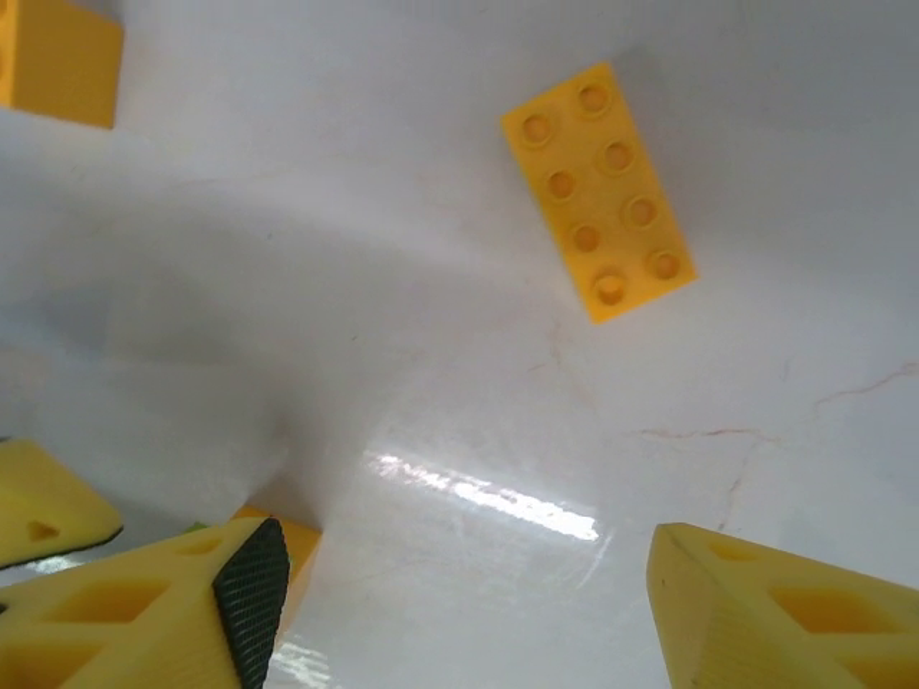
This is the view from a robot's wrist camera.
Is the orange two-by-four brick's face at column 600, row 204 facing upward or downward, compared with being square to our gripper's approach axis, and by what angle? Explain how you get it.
Normal (right, down, forward): [-0.12, 0.23, -0.97]
Fingers: [0.01, -0.45, 0.89]
Result: up by 13°
